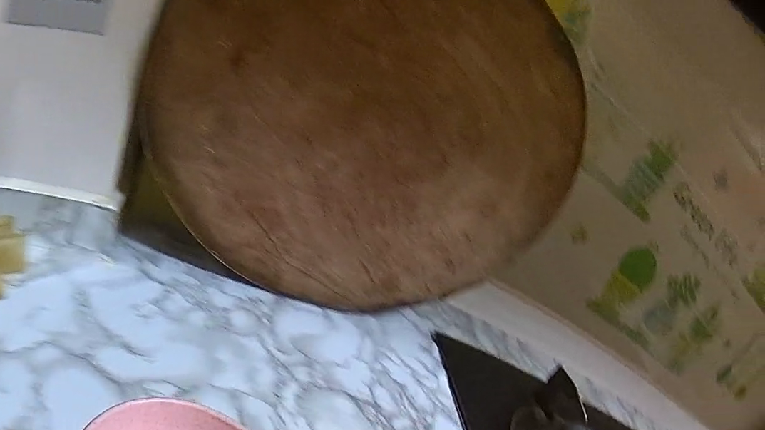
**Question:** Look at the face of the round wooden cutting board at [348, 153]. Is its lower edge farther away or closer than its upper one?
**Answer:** farther away

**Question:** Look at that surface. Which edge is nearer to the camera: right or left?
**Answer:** the left edge

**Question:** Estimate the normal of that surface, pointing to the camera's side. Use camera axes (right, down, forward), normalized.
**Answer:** (0.24, 0.49, -0.84)

